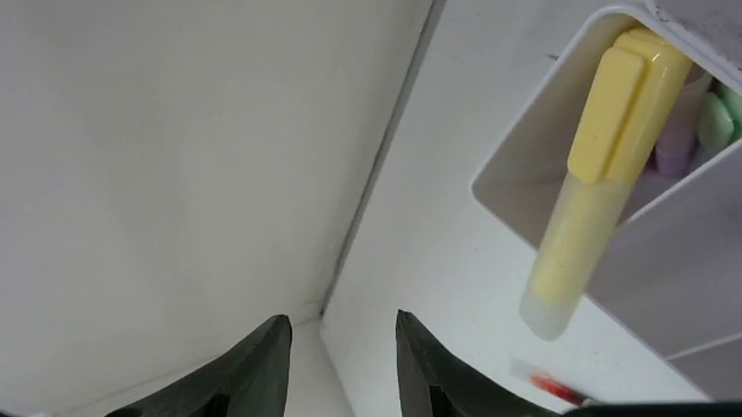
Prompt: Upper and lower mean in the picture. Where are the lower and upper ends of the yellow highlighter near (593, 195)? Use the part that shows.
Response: (538, 336) and (657, 30)

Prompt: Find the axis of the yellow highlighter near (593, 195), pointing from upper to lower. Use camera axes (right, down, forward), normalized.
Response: x=-0.03, y=0.83, z=0.56

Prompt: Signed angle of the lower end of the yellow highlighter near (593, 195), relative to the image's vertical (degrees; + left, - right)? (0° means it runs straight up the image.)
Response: 21

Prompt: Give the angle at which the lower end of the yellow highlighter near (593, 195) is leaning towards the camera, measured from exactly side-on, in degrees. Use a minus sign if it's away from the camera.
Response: -31

